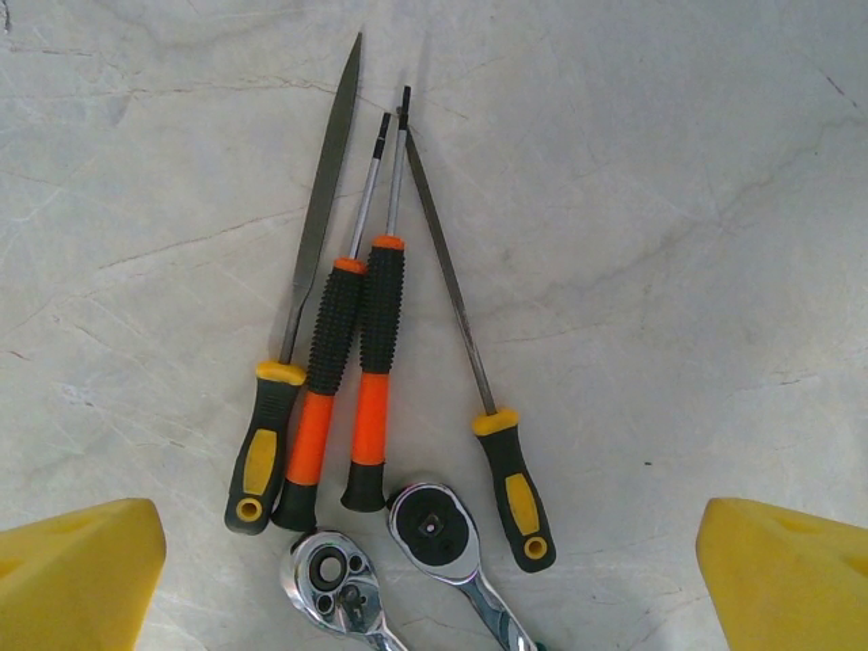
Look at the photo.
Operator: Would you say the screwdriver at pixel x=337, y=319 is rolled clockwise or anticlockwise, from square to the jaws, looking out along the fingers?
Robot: Clockwise.
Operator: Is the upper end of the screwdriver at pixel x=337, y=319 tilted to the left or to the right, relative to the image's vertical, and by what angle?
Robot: 13 degrees right.
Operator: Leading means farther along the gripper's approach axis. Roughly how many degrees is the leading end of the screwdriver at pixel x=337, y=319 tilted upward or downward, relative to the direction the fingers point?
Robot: 63 degrees up.
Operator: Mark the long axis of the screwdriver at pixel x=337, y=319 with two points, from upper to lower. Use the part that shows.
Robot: x=386, y=112 and x=289, y=529
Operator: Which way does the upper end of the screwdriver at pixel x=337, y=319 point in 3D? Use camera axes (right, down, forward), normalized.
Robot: (0.23, -0.97, 0.02)
